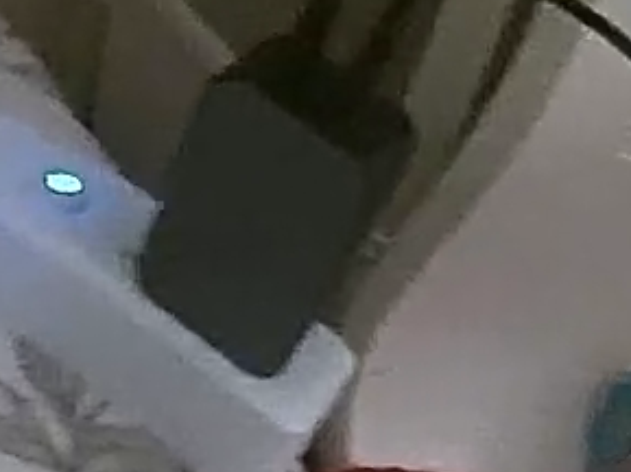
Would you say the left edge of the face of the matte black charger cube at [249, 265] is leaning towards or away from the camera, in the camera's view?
away from the camera

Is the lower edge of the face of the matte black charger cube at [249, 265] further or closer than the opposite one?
further

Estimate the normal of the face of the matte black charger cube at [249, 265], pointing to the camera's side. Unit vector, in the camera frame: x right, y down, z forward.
(-0.32, 0.41, -0.86)

